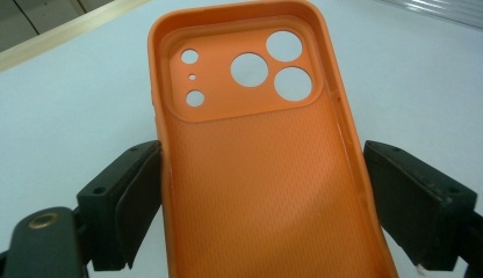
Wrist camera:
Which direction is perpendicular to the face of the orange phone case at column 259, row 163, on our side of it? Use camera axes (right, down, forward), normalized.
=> (0.01, -0.25, -0.97)
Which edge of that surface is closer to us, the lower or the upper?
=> Lower
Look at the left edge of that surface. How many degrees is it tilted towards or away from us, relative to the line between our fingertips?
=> 0°
